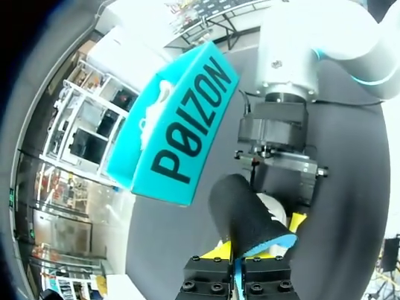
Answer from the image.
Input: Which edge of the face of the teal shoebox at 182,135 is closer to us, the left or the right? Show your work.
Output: Normal (right, down, forward): [0.67, 0.07, -0.74]
Result: left
